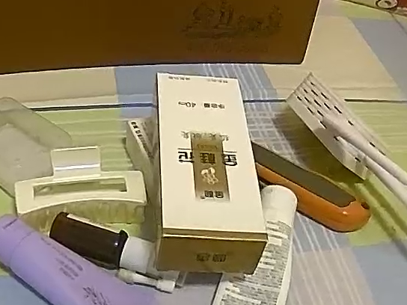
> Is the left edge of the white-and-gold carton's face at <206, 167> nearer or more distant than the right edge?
nearer
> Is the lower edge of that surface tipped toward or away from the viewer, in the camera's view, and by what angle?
toward by 43 deg
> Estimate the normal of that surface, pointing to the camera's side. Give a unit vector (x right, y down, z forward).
(0.16, -0.69, -0.70)
